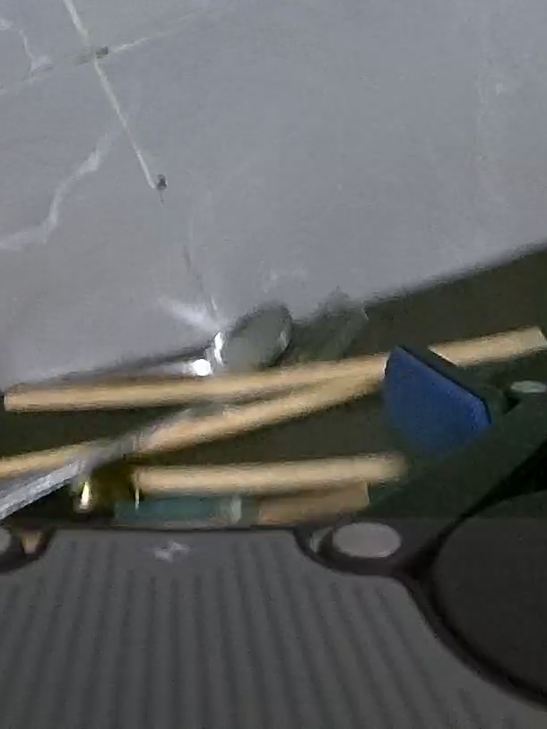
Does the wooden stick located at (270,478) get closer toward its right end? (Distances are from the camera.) yep
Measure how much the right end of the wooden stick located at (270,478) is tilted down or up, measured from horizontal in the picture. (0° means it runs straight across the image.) 4 degrees up
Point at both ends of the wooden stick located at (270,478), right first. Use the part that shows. (406,465) and (133,483)
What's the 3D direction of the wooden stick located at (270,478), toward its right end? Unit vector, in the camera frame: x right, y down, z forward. [0.97, -0.10, -0.21]
